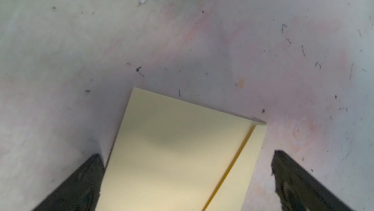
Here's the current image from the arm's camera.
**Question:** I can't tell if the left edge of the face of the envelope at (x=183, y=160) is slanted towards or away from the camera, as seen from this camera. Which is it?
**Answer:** towards

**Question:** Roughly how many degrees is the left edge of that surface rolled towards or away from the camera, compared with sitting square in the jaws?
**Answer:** towards by 22 degrees

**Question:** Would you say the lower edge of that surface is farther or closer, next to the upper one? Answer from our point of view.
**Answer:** farther

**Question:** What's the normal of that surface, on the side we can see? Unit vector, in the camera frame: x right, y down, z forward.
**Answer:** x=0.39, y=0.32, z=-0.86

